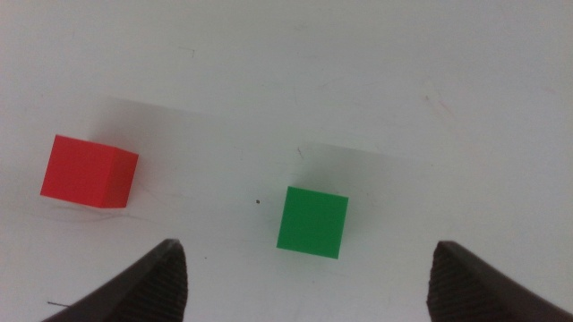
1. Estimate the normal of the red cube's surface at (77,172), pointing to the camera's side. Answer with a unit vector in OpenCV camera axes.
x=0.14, y=0.01, z=-0.99
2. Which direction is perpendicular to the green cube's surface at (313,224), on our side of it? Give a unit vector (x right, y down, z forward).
x=0.02, y=-0.10, z=-0.99
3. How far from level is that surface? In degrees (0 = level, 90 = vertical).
1°.
